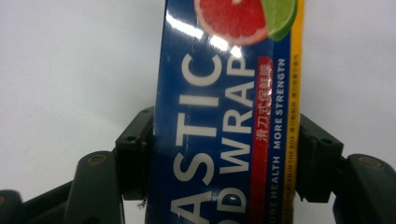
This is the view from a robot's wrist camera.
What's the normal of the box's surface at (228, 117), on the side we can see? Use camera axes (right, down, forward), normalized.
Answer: (-0.03, -0.04, -1.00)
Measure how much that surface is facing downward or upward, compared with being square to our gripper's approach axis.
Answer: 20° up
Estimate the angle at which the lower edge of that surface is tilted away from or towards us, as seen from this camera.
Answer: 1° towards
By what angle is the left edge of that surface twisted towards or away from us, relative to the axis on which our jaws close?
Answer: 2° away
